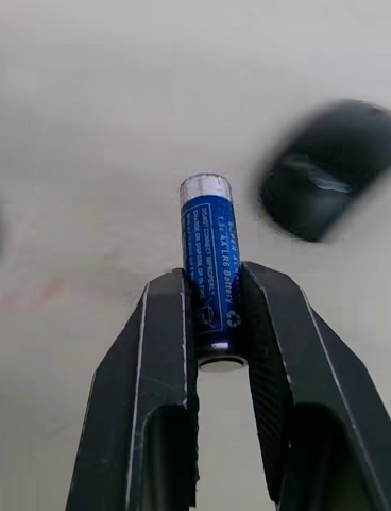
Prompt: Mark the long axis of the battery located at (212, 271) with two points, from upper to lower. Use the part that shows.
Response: (203, 173) and (221, 370)

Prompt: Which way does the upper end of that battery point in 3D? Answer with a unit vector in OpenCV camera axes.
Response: x=-0.05, y=-0.82, z=0.57

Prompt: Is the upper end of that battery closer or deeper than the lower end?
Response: Deeper.

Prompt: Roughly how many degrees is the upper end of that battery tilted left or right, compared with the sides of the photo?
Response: 5° left.

